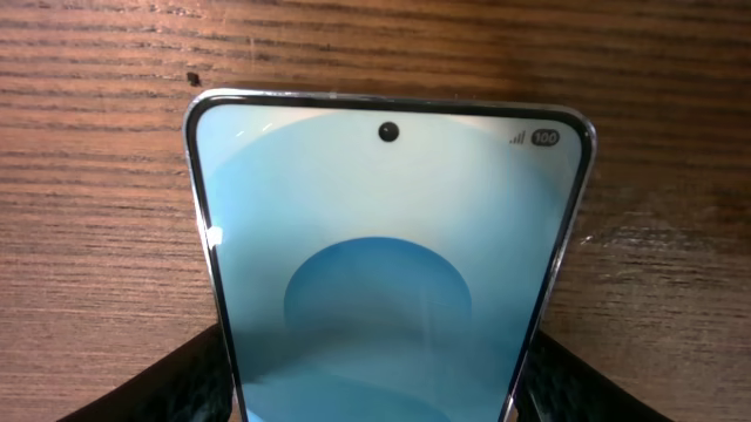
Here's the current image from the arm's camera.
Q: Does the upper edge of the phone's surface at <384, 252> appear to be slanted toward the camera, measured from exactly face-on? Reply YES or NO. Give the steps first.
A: Normal (right, down, forward): [0.00, 0.43, -0.90]
Result: YES
